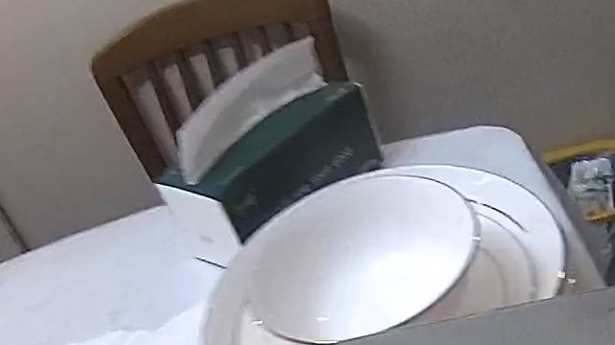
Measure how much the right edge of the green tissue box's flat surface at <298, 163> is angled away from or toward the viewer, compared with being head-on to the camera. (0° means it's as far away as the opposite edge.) 38 degrees away from the viewer
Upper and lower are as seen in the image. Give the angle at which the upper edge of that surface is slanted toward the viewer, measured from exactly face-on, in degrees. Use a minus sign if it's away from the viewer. 3
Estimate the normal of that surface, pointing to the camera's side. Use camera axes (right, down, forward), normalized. x=0.63, y=0.05, z=-0.78
